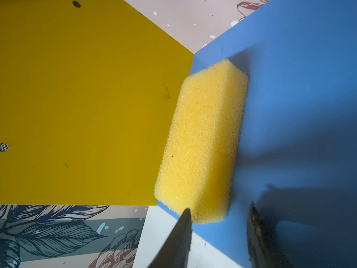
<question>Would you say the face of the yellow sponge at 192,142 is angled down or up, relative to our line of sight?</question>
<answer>Up</answer>
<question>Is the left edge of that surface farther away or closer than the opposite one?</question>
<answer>Farther away</answer>
